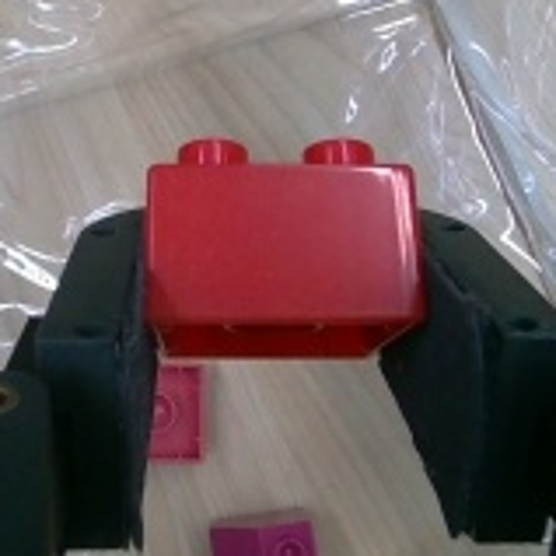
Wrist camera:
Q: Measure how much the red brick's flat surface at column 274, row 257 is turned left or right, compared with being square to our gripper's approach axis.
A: 2° left.
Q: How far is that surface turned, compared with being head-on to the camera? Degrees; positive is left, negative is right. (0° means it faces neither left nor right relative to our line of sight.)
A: -4
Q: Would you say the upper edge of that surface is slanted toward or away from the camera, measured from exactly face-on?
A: Away from the camera.
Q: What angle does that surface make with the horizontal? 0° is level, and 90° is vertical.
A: 5°.
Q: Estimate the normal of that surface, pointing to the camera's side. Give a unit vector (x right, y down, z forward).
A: [0.07, -0.20, -0.98]
